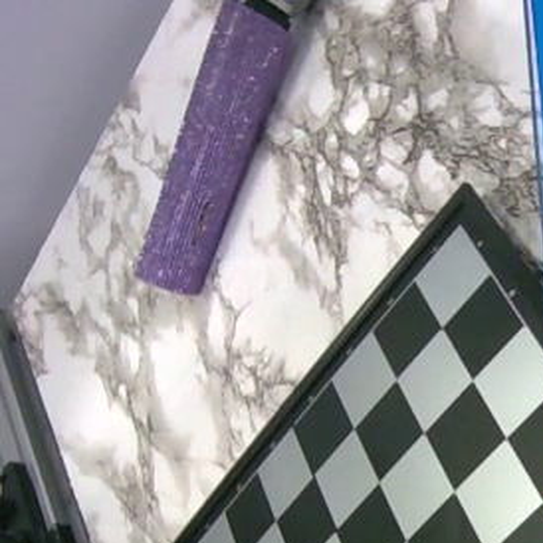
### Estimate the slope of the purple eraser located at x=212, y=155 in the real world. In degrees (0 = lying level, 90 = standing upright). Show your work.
Ends: lower x=167, y=289; upper x=259, y=12
Axis, upper to lower (right, down, forward): (-0.35, 0.93, 0.11)
Up: (-0.81, -0.31, -0.50)
Result: 3 deg.

